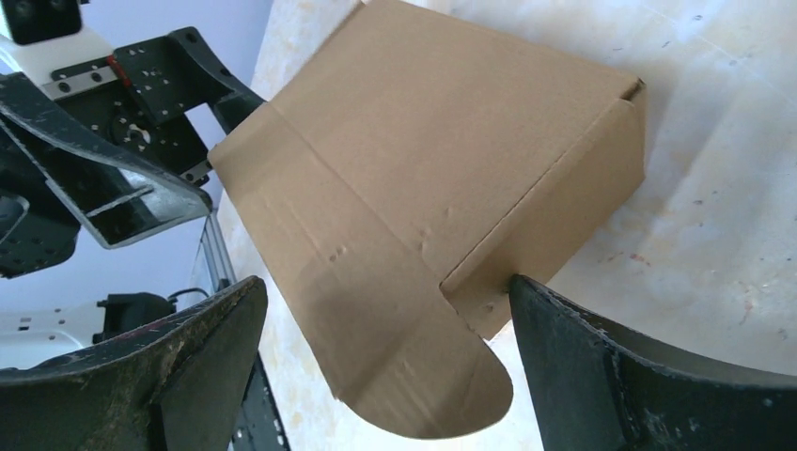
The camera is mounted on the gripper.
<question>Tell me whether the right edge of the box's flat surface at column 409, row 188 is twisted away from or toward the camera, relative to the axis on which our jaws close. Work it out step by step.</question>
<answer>Normal (right, down, forward): (-0.48, -0.42, -0.77)
Line between the fingertips: (1.00, 0.01, 0.01)
Result: toward the camera</answer>
